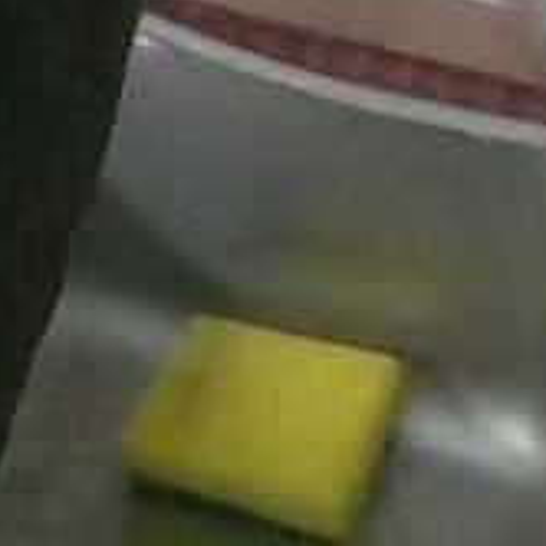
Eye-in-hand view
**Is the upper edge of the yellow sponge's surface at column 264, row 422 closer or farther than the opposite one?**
Farther

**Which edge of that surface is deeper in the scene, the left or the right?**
The left edge

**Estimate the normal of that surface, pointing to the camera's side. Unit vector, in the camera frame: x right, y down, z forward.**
[-0.17, -0.57, -0.80]

